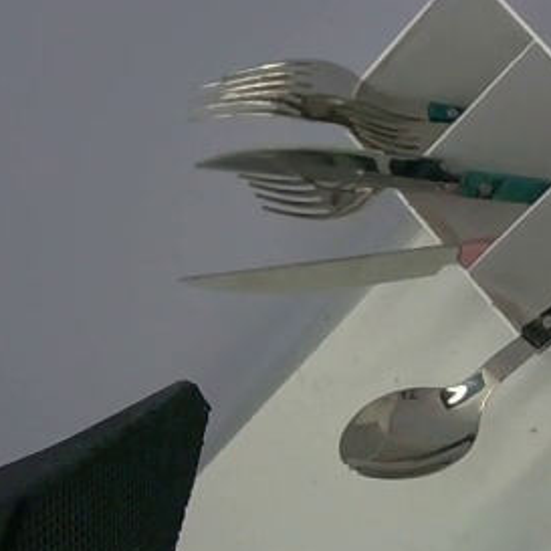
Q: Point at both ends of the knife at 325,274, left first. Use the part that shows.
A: 183,288 and 460,260
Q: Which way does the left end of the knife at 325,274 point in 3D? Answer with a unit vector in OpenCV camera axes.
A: [-0.97, 0.10, -0.23]
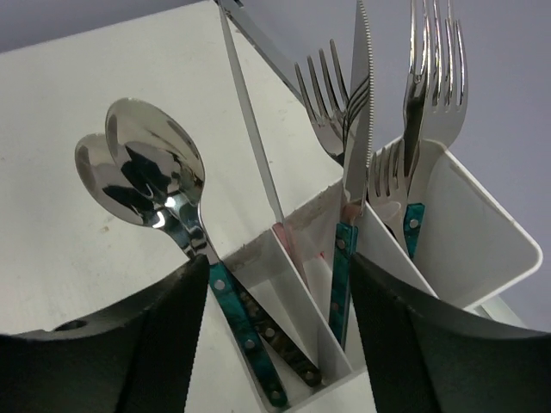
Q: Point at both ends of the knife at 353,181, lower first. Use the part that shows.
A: 334,346 and 372,0
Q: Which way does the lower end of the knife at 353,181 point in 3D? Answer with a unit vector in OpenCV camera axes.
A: [-0.03, 0.94, 0.34]
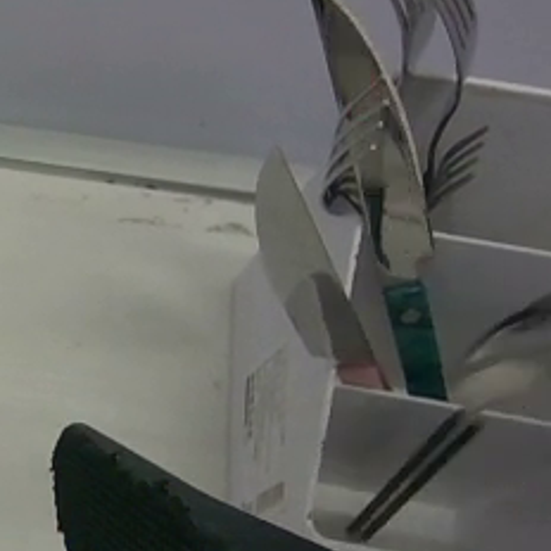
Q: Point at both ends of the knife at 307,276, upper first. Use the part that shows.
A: 254,160 and 362,395
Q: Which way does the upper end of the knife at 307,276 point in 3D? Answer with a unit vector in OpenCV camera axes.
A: [-0.24, -0.51, -0.83]
